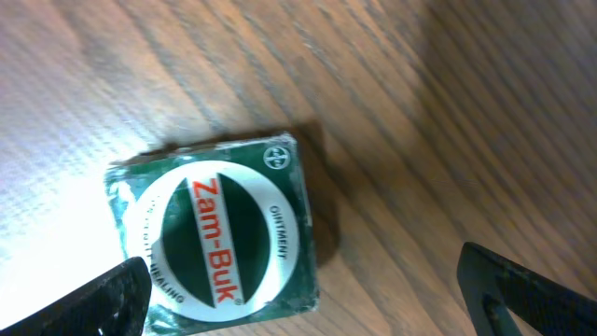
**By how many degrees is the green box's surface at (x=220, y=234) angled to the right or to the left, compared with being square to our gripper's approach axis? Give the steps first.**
Normal (right, down, forward): (0.11, 0.13, -0.99)
Fingers: (0.00, -0.42, 0.91)
Result: right by 7 deg

